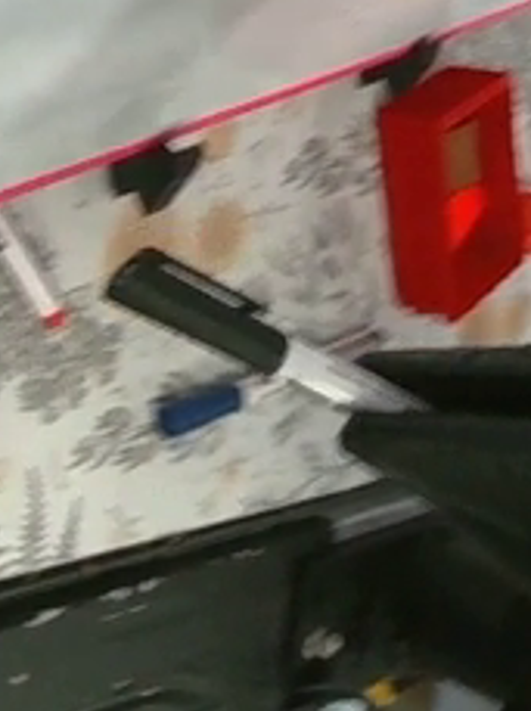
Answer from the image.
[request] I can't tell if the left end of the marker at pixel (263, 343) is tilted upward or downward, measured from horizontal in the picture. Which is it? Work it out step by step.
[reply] Ends: left (117, 265); right (415, 423)
Result: Up.
